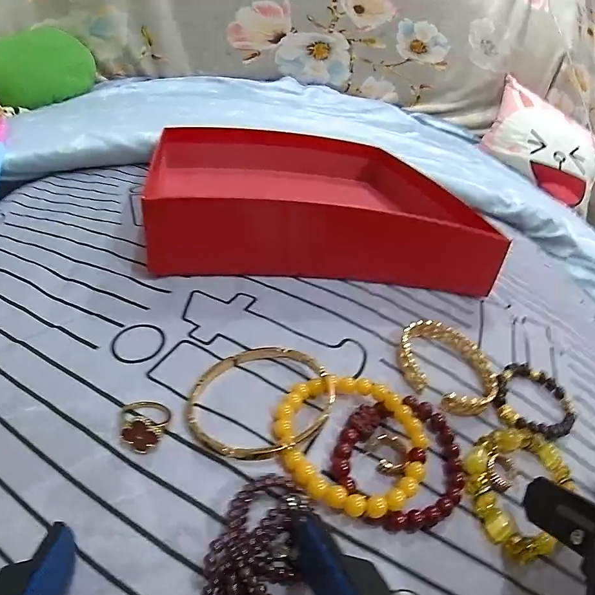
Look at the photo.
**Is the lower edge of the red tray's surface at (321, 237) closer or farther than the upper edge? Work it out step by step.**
Normal (right, down, forward): (0.20, 0.59, -0.78)
Result: farther

